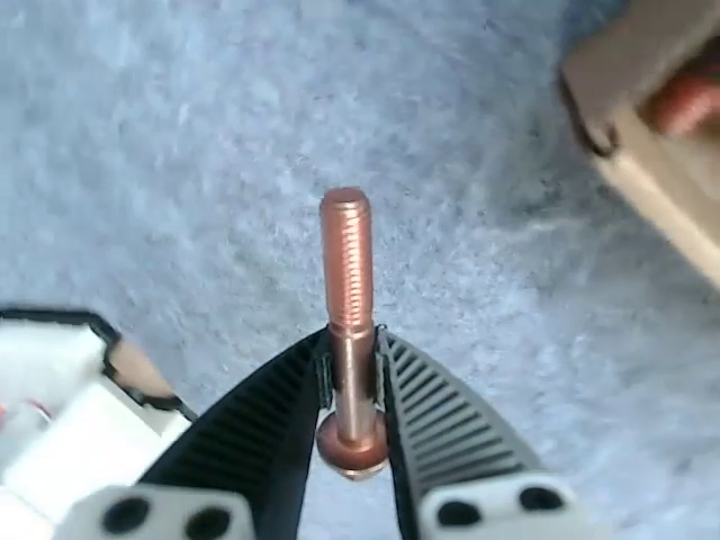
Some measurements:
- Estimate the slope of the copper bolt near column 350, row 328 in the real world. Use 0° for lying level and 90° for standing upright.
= 4°
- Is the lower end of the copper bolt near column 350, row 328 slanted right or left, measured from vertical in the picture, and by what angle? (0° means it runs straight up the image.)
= right by 2°
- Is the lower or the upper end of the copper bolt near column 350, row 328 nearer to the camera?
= the upper end
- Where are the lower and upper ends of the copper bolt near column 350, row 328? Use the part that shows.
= column 355, row 478 and column 346, row 188
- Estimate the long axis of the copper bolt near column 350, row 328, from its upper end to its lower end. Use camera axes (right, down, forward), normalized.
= (0.02, 0.88, 0.47)
